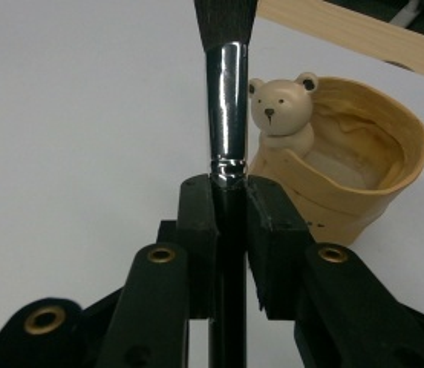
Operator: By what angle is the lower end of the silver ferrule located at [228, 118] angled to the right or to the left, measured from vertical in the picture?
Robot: 1° right
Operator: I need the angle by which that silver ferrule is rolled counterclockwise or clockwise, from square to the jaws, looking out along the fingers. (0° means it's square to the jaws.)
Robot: 1° CCW
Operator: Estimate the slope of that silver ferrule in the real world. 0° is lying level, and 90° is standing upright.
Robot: 32°
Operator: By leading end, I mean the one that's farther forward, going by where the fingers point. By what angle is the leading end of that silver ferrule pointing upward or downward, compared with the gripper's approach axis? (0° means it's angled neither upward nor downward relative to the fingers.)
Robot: 72° up
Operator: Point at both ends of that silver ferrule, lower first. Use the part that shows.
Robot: [229, 187] and [227, 43]
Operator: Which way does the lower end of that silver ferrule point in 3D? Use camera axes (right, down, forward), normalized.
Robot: x=0.01, y=1.00, z=0.00
